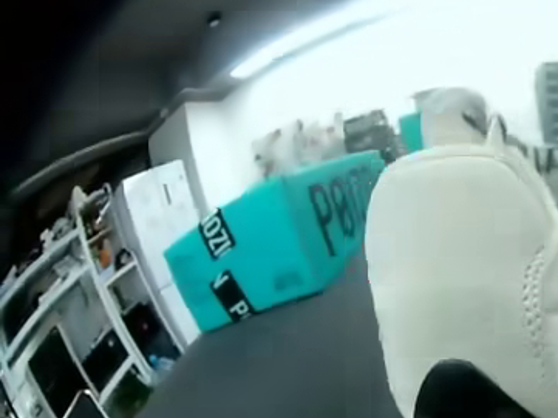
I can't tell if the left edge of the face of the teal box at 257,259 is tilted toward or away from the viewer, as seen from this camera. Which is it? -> Away
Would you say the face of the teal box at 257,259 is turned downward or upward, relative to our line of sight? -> Down
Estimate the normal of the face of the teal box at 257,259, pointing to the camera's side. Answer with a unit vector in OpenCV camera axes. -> (-0.51, 0.26, -0.82)
